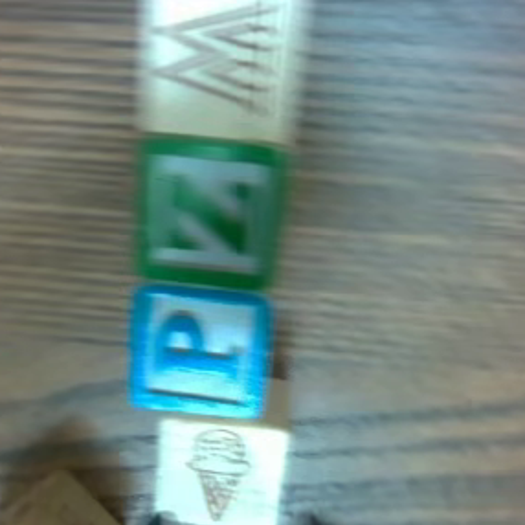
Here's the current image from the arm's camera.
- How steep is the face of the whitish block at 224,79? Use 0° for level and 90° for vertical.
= 0 degrees
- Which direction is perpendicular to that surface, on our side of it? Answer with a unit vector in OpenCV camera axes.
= (-0.01, 0.20, -0.98)
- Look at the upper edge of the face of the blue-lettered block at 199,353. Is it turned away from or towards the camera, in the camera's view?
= Towards the camera
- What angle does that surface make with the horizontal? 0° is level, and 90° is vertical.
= 0 degrees
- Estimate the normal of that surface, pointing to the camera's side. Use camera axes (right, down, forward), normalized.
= (-0.02, 0.19, -0.98)
